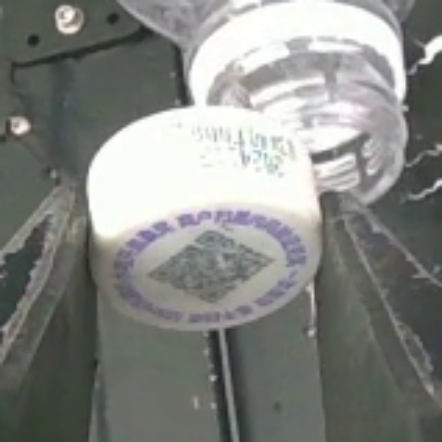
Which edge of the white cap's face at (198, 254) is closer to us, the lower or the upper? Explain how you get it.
Normal (right, down, forward): (0.13, 0.82, -0.55)
Result: The upper edge
